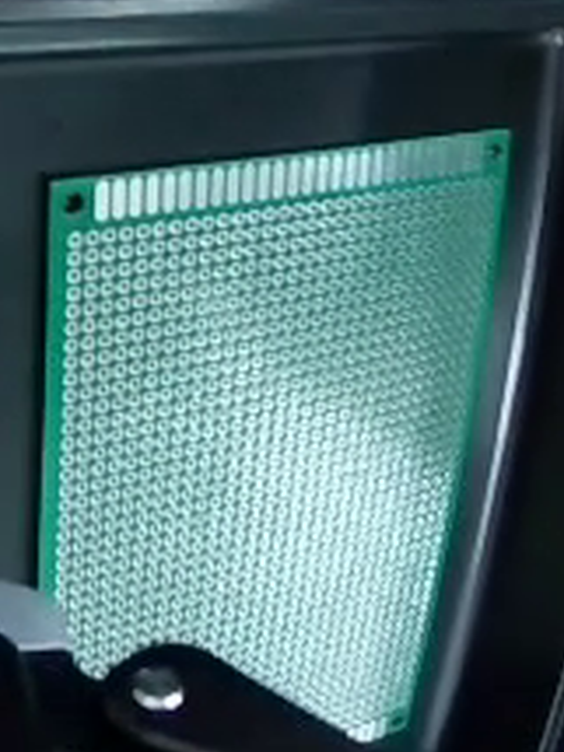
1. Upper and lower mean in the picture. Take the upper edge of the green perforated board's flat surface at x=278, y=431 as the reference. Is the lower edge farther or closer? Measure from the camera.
farther
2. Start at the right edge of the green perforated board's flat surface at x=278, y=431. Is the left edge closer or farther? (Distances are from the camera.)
closer
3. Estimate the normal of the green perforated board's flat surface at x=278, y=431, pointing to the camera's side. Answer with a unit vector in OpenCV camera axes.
[0.50, 0.40, -0.77]
